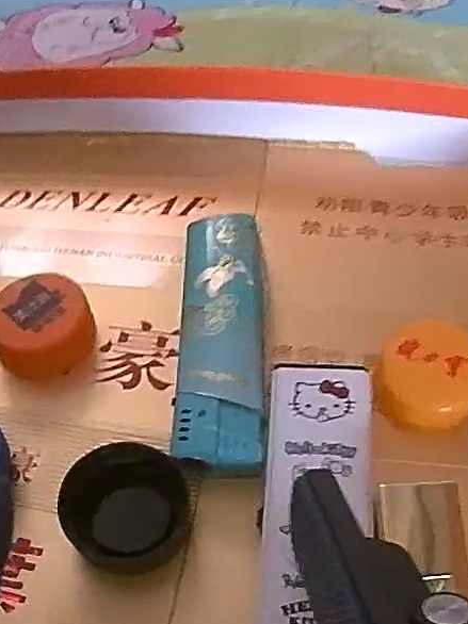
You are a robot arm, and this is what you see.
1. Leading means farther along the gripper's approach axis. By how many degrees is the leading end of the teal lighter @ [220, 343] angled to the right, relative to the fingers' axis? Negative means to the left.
5
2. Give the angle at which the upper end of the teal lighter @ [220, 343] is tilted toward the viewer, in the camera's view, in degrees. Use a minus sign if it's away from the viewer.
-38
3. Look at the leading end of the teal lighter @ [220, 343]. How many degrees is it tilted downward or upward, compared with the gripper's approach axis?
37 degrees upward
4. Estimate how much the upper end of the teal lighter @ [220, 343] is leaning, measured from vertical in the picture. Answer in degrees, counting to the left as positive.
-1
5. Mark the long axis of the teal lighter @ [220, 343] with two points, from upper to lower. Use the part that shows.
[222, 214] and [217, 473]
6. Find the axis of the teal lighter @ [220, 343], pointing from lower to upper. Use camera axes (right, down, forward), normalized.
(0.00, -0.78, 0.63)
